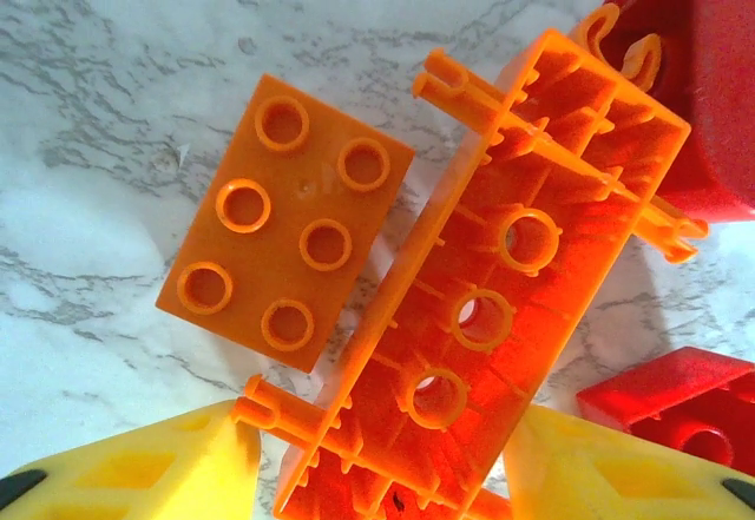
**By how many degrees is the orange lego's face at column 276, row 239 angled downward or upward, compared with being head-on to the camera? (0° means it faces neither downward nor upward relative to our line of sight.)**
0°

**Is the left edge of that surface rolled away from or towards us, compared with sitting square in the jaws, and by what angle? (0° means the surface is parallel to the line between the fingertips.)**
towards us by 6°

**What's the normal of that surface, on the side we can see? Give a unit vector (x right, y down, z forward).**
(0.09, 0.04, -0.99)

